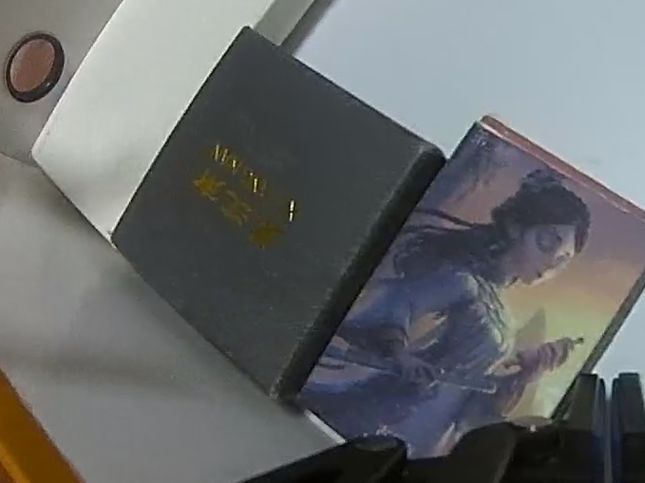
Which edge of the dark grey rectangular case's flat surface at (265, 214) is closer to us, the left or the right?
Right.
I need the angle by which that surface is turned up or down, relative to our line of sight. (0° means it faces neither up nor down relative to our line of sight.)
Up by 15°.
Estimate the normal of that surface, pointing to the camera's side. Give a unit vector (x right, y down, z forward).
(-0.41, -0.20, -0.89)
